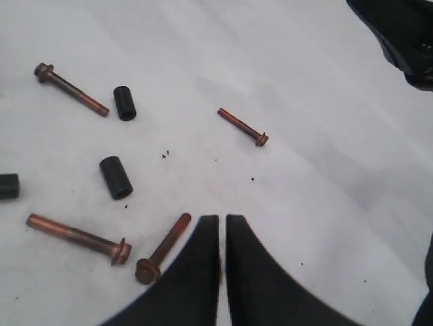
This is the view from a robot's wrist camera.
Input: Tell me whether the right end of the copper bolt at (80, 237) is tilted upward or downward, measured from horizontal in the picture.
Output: down
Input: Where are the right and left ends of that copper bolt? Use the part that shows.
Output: (129, 255) and (28, 218)
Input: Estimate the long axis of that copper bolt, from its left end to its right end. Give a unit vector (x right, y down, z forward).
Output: [0.89, 0.41, 0.22]
